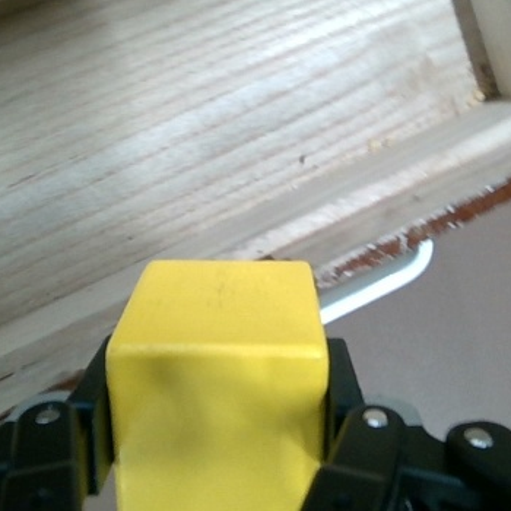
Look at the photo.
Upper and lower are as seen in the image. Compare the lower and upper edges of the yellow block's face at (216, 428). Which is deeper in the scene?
lower
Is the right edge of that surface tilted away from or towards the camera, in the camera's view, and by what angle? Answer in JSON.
{"direction": "towards", "degrees": 4}
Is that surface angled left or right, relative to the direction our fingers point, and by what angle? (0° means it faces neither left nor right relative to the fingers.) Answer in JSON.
{"direction": "right", "degrees": 1}
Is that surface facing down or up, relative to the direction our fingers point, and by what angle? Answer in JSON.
{"direction": "down", "degrees": 4}
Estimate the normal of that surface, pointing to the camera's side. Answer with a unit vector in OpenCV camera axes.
(0.01, 0.35, -0.94)
